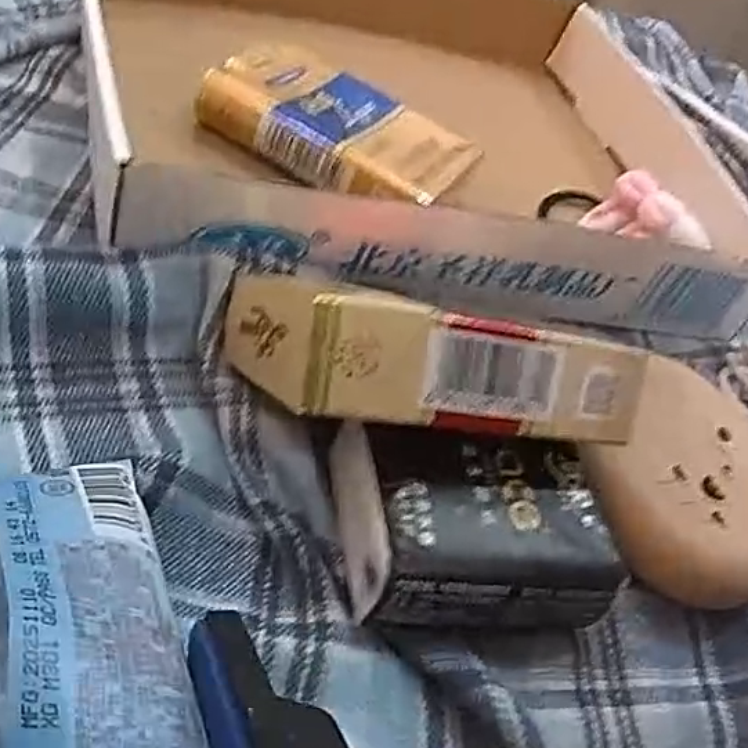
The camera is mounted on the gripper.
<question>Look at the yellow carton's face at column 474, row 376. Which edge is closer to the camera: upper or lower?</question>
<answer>upper</answer>
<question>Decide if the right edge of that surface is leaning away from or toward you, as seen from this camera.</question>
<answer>away</answer>
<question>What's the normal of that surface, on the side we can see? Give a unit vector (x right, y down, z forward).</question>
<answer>[0.41, 0.20, -0.89]</answer>
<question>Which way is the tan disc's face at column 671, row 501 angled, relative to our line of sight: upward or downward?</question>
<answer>up</answer>
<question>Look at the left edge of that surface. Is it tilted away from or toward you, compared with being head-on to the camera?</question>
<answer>toward</answer>
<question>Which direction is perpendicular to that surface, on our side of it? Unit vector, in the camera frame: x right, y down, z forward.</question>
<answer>[0.41, -0.63, -0.66]</answer>
